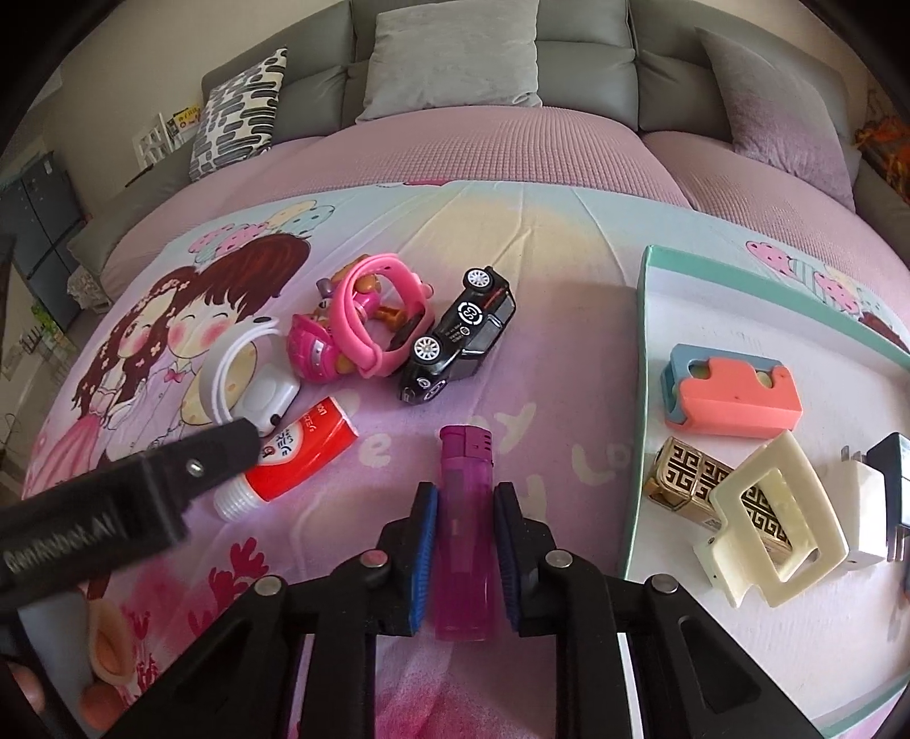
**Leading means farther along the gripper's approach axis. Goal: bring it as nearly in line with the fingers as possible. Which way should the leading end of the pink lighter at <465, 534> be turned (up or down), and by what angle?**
Turn it down by 47 deg

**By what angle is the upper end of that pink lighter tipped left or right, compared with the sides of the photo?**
Right by 1 deg

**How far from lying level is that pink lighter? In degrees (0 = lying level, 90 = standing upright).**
3 deg

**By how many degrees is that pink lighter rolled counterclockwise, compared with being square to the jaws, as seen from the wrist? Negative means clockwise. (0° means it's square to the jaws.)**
-2

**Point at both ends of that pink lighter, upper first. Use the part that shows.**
<467, 426> and <463, 641>

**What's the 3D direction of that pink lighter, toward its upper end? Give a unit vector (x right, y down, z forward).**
(0.03, -0.83, 0.56)

